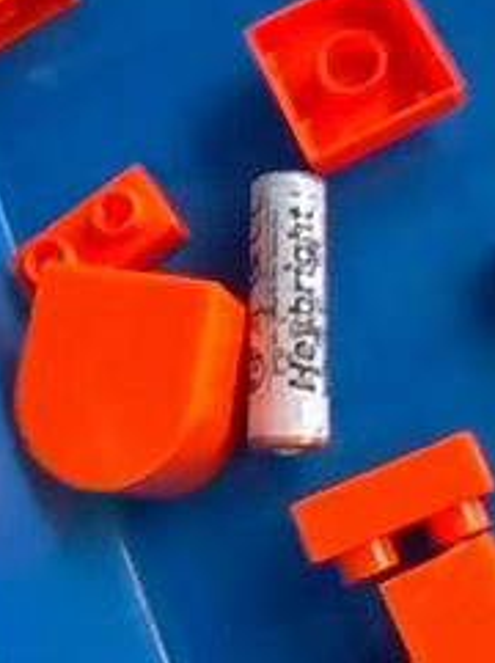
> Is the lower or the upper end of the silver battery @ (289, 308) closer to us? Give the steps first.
Ends: upper (293, 172); lower (285, 452)
Axis, lower to upper (right, down, forward): [0.05, -0.98, 0.20]
Result: the lower end
